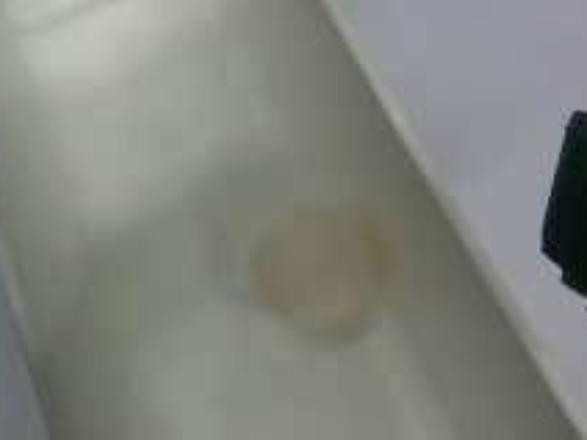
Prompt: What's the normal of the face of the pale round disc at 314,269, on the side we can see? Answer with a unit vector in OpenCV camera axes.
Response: (0.02, -0.10, -1.00)

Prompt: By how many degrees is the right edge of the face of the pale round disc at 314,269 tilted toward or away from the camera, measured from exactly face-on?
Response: Away from the camera by 3°

